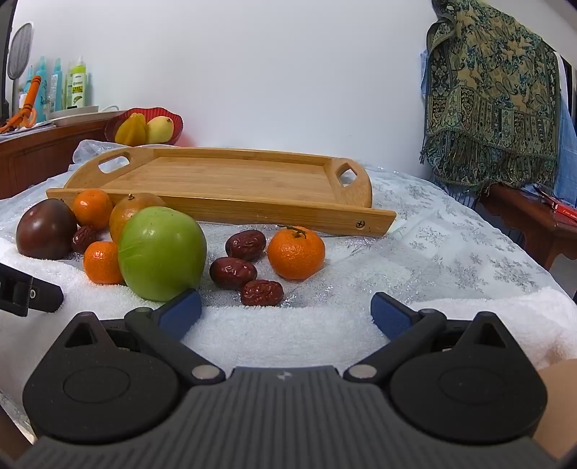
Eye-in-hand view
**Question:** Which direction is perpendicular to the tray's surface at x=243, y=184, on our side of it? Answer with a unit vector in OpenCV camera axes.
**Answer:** [0.08, -0.89, -0.44]

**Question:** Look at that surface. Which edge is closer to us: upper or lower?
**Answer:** Lower.

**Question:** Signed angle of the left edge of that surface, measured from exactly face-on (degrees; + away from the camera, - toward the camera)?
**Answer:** -4

